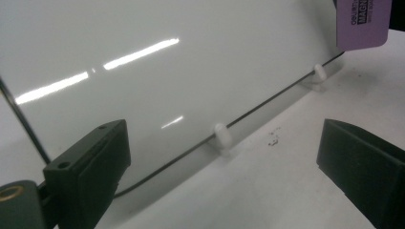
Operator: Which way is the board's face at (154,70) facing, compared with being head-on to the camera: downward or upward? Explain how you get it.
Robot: Normal (right, down, forward): (0.44, -0.09, -0.89)
Result: Up.
